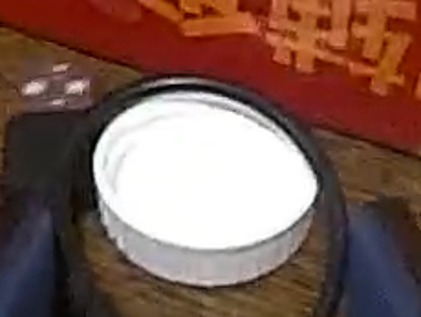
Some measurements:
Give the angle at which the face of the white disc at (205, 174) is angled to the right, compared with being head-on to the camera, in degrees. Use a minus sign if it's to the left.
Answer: 3
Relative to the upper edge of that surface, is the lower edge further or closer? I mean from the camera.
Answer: closer
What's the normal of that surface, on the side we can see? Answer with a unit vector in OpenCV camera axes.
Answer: (0.04, -0.59, -0.81)
